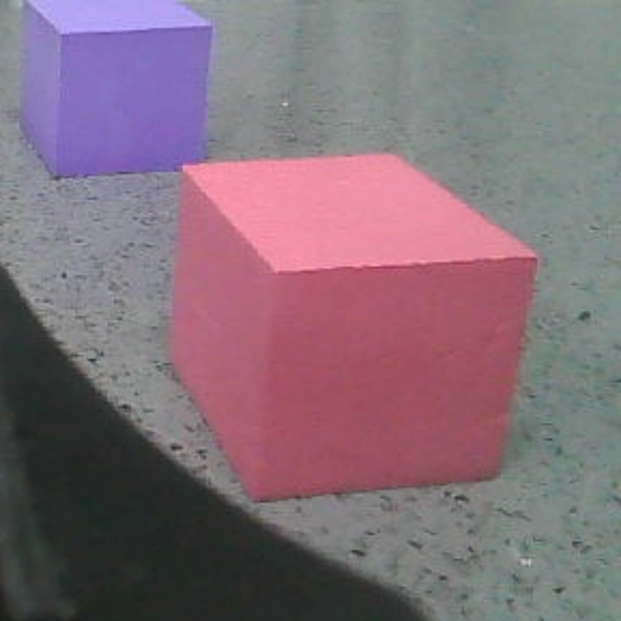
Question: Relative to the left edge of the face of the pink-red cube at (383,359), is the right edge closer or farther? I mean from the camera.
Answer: Farther.

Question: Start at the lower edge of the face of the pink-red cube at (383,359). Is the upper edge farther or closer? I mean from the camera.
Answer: Closer.

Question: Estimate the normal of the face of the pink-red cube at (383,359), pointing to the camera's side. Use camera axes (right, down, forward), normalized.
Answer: (0.38, 0.49, -0.78)

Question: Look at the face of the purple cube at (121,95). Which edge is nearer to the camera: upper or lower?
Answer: Upper.

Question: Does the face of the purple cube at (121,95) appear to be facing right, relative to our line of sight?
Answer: Yes.

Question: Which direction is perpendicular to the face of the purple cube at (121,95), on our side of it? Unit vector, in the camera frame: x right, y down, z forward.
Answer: (0.43, 0.50, -0.75)

